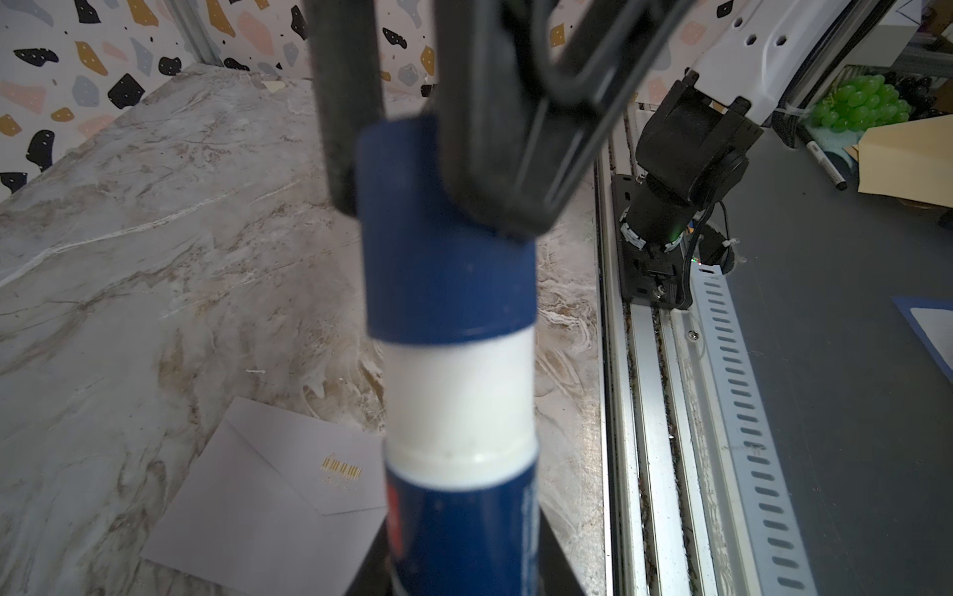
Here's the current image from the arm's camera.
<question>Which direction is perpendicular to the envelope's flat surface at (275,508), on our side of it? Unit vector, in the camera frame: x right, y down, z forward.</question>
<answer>x=0.06, y=-0.58, z=-0.81</answer>
